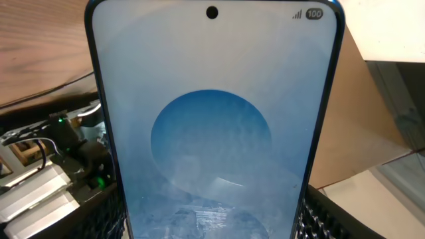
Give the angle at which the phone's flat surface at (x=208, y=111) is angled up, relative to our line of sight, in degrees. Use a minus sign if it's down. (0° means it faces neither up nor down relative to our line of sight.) -20
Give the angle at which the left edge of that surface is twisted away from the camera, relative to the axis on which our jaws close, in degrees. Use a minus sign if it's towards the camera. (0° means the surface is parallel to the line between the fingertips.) 2
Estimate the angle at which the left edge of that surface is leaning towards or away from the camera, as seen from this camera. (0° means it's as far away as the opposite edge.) away by 4°
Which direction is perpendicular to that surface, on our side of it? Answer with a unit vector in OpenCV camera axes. (-0.05, 0.38, -0.92)
